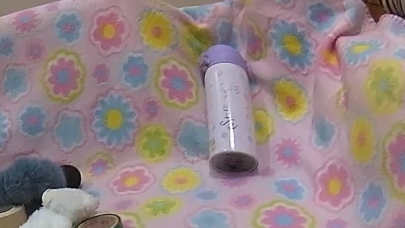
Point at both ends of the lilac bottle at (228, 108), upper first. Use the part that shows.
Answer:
(221, 44) and (232, 172)
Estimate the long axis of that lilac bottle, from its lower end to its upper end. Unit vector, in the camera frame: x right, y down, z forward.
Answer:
x=-0.01, y=-0.83, z=0.56
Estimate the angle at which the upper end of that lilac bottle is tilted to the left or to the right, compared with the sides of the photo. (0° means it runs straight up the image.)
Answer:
5° left
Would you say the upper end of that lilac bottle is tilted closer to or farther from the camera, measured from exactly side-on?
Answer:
farther
